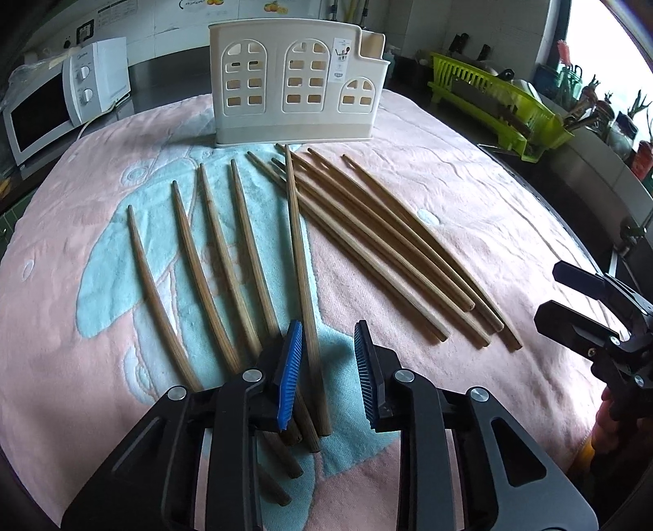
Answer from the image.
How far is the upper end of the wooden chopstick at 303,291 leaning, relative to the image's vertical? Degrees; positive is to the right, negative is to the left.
-8

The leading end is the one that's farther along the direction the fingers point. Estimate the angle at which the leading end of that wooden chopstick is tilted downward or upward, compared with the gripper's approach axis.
42° upward

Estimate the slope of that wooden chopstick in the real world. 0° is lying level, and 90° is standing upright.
3°

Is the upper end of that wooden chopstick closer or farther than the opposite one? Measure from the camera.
Farther

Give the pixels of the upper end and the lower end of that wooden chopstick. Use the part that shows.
287,145 and 326,436

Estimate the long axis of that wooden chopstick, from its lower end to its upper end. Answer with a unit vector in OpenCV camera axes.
[-0.16, -0.83, 0.53]

